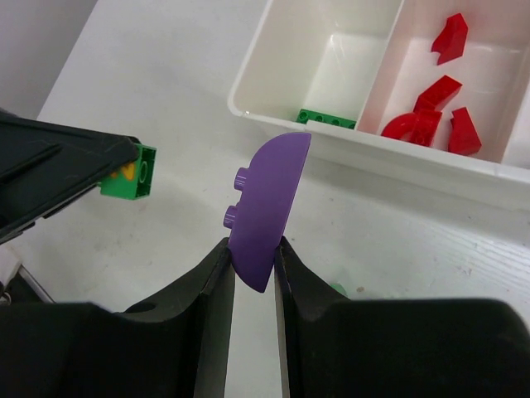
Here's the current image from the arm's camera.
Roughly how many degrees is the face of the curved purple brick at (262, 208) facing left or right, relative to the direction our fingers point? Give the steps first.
Normal (right, down, forward): x=-0.10, y=0.10, z=-0.99
Fingers: x=0.00, y=-0.76, z=0.65
Result: 7 degrees left

